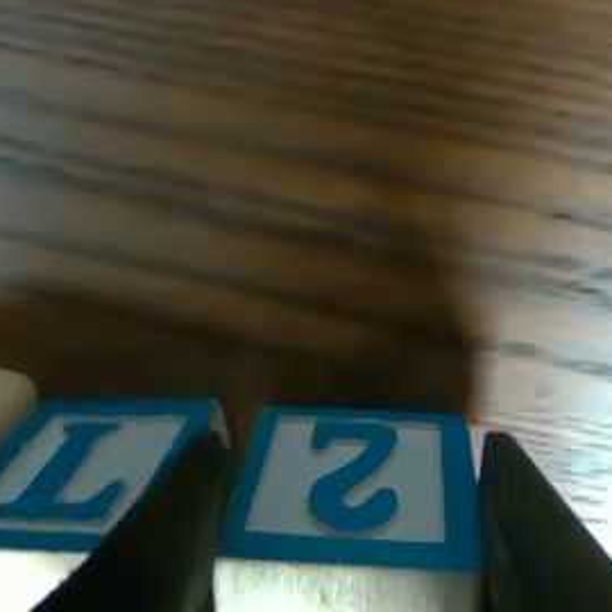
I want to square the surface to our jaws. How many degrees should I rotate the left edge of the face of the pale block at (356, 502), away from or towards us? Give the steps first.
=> Normal (right, down, forward): [-0.05, -0.87, -0.49]
Line between the fingertips: [1.00, 0.01, -0.06]
Result: turn it towards us by 2 deg
